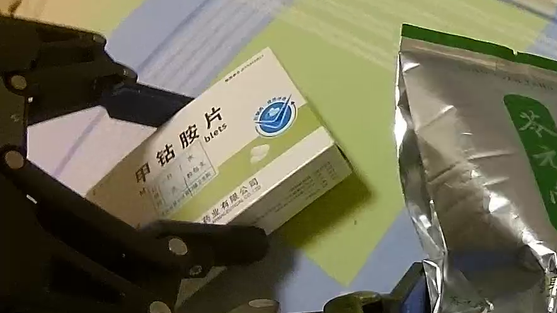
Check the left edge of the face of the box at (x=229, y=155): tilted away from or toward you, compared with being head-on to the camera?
away
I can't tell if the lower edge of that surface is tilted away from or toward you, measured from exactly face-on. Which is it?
toward
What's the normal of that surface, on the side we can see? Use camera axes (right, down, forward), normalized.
(-0.40, -0.44, -0.80)
